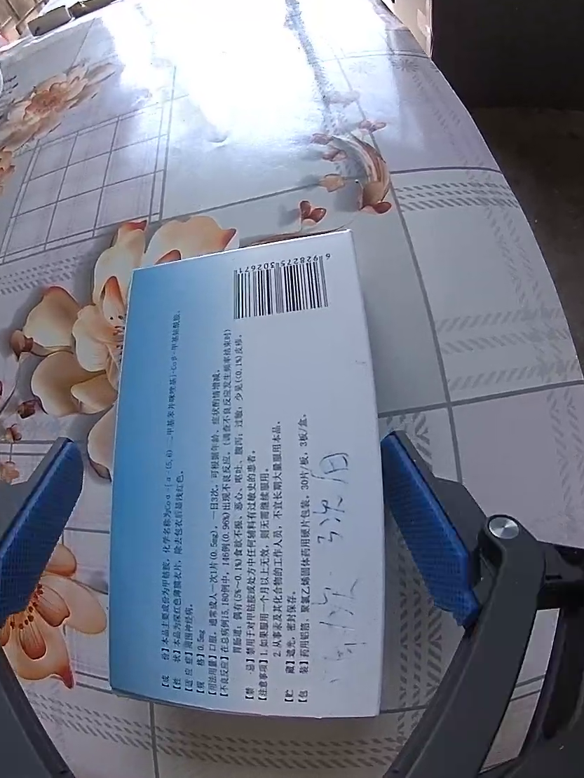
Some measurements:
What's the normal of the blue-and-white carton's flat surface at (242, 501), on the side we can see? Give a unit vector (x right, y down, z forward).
x=-0.16, y=-0.30, z=-0.94
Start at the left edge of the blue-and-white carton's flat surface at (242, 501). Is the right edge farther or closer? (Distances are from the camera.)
closer
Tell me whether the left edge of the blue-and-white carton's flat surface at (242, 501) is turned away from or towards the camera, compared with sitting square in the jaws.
away
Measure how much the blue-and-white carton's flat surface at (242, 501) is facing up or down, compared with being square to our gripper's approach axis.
41 degrees up
